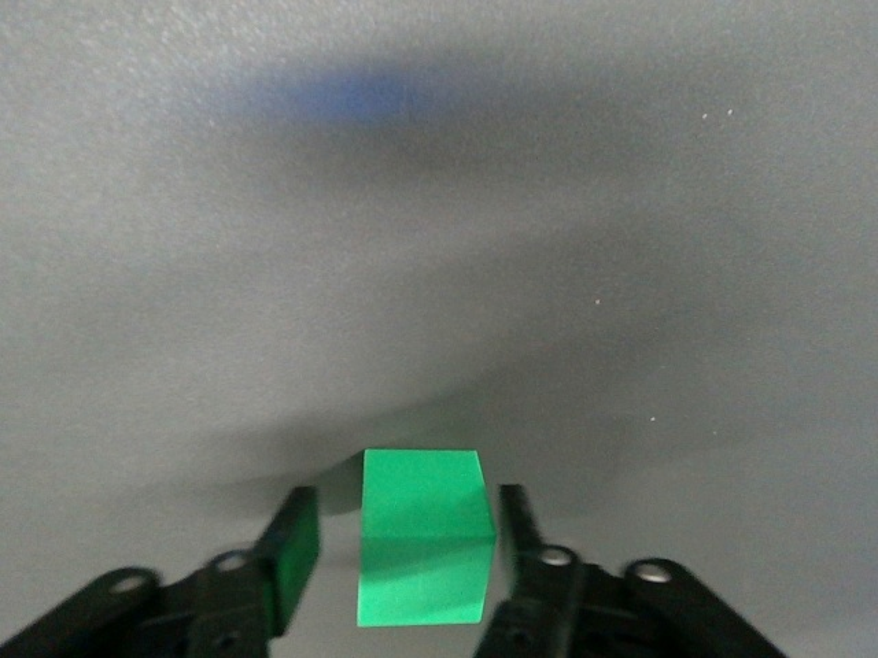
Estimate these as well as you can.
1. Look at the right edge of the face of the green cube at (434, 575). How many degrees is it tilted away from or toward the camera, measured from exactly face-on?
Away from the camera by 6°.
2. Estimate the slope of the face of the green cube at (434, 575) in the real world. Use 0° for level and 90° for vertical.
3°.
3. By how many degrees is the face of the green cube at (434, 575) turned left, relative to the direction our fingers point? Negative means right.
-5
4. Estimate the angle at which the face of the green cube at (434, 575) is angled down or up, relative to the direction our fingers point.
Down by 17°.
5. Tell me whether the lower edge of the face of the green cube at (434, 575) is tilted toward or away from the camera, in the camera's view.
Away from the camera.
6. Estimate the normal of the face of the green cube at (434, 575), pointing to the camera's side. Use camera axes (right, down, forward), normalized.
x=0.08, y=0.36, z=-0.93
